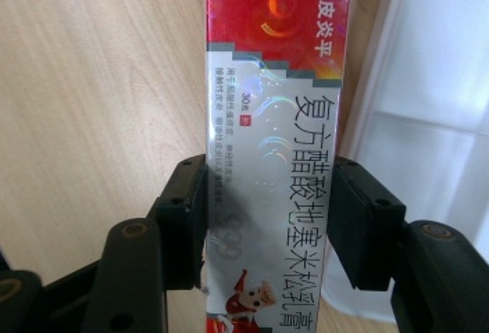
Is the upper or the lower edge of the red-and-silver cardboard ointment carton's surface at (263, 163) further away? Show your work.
Normal (right, down, forward): x=-0.04, y=0.19, z=-0.98
Result: Lower.

